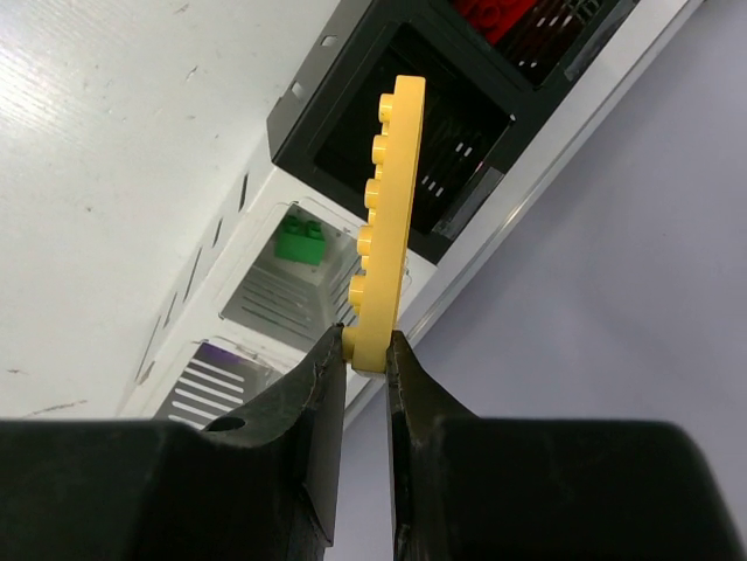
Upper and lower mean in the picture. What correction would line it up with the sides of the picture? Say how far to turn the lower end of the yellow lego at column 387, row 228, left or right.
Turn it 8 degrees right
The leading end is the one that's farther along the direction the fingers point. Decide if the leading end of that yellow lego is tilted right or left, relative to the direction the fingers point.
Right
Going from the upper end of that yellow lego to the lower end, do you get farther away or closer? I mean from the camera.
Closer
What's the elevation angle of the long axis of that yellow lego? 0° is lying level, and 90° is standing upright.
36 degrees
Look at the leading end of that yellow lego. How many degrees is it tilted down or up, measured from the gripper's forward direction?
27 degrees up
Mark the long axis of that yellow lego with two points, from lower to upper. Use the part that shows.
column 366, row 372 and column 409, row 75
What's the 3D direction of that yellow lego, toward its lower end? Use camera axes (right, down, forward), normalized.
[-0.15, 0.97, -0.21]
